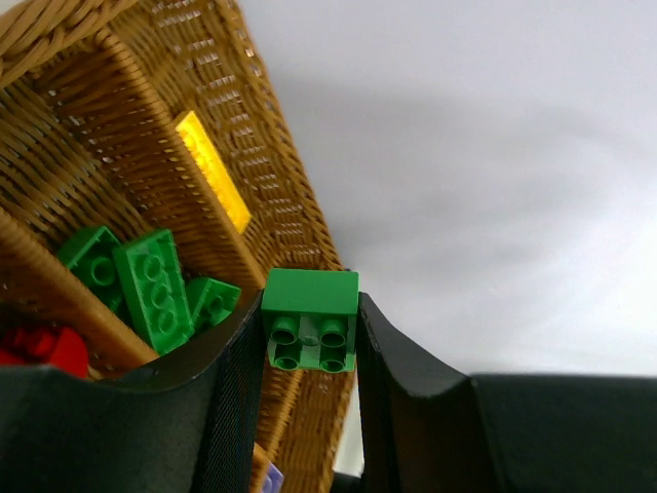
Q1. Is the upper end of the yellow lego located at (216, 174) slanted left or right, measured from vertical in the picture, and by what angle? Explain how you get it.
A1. Ends: upper (182, 114); lower (247, 229)
Result: left by 30 deg

